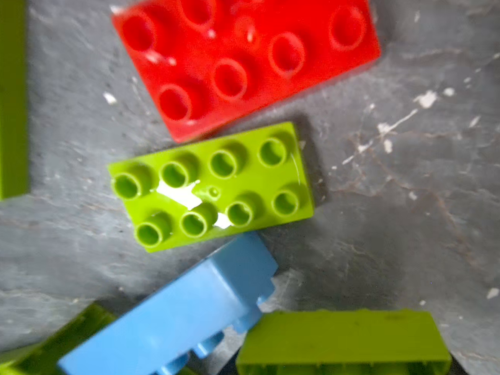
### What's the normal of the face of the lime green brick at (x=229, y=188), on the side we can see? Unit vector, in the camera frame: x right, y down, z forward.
(-0.28, 0.22, -0.93)

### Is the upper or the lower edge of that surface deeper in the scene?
The lower edge

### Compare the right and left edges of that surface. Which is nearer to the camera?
The right edge

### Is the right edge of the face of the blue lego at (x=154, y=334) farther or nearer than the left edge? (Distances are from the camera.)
Nearer

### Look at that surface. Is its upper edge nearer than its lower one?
Yes

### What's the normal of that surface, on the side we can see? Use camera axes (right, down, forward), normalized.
(-0.30, 0.22, -0.93)

